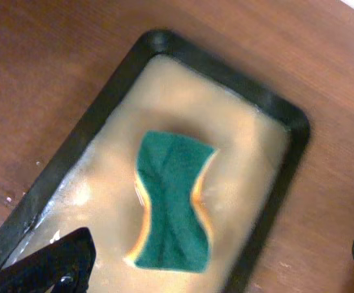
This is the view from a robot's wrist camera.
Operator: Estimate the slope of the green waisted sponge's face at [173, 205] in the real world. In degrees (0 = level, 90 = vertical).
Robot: 1 degree.
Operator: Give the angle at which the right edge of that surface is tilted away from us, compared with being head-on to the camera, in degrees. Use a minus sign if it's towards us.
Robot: 1
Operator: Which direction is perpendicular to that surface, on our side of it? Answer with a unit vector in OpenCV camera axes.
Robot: [0.04, -0.22, -0.98]
